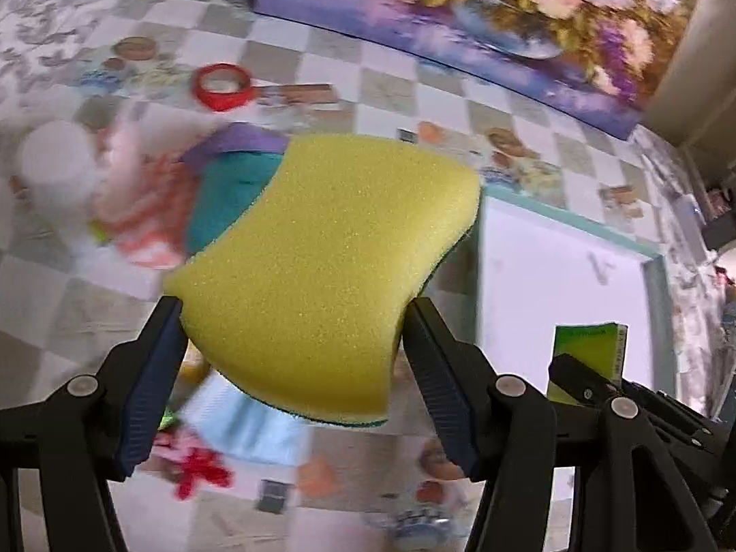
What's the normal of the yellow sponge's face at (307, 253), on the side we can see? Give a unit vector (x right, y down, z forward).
[-0.01, -0.53, -0.85]
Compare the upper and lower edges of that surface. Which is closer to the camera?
the lower edge
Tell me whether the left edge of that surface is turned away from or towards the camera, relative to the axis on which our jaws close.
away from the camera
